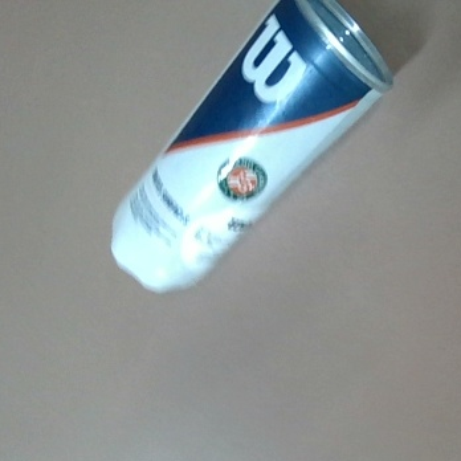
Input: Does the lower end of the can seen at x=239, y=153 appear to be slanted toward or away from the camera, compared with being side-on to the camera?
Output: Away.
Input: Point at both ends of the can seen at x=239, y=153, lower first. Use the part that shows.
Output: x=131, y=275 and x=356, y=23
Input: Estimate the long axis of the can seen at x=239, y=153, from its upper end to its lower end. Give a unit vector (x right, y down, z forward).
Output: x=-0.59, y=0.60, z=0.54
